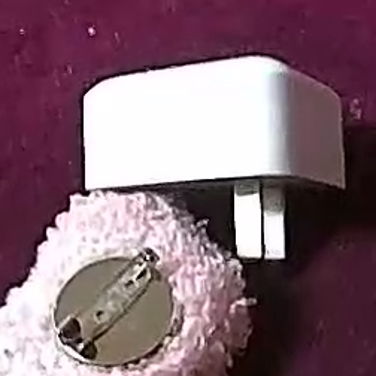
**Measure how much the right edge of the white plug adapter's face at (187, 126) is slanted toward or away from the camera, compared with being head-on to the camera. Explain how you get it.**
Normal (right, down, forward): [-0.51, -0.21, -0.83]
Result: 32 deg toward the camera.

